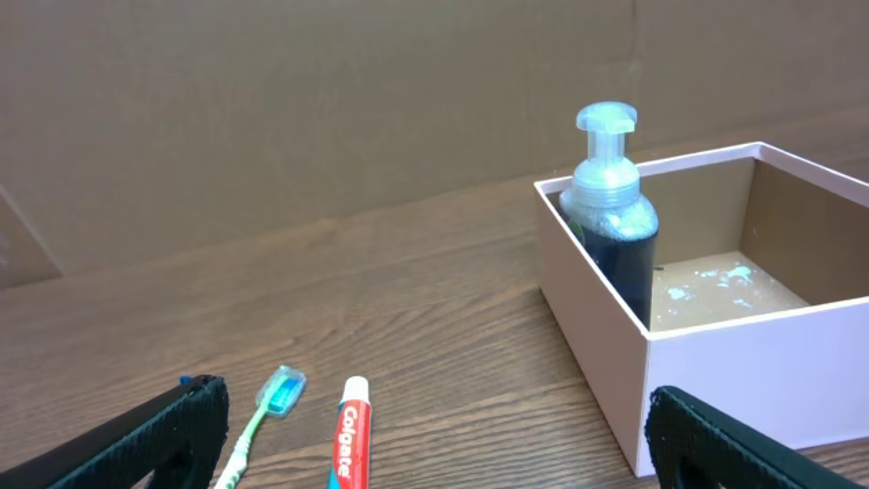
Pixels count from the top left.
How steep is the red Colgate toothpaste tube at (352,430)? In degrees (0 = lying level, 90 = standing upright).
6°
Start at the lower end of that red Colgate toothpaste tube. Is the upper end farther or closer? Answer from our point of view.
farther
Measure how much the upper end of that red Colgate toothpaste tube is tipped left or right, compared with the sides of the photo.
right by 6°
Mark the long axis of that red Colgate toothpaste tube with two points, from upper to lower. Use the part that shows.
(357,376) and (347,488)
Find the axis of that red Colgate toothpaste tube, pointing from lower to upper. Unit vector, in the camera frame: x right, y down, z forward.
(-0.06, -0.58, 0.81)
